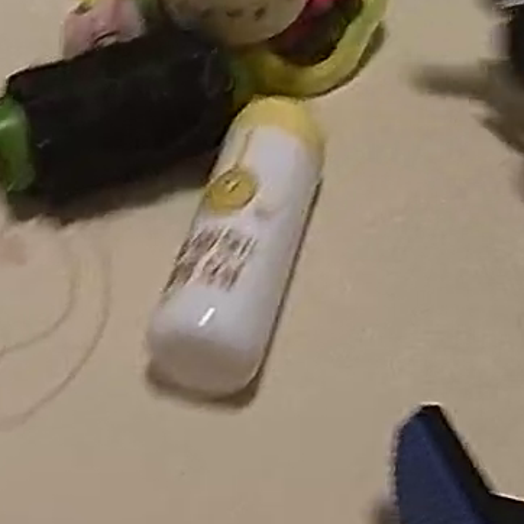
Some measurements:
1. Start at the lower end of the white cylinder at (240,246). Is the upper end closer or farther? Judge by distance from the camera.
Farther
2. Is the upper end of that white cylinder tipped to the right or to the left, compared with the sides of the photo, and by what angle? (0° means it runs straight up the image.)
18 degrees right
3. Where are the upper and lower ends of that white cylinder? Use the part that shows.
(287,98) and (192,393)
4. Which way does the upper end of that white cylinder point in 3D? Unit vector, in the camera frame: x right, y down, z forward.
[0.22, -0.76, 0.61]
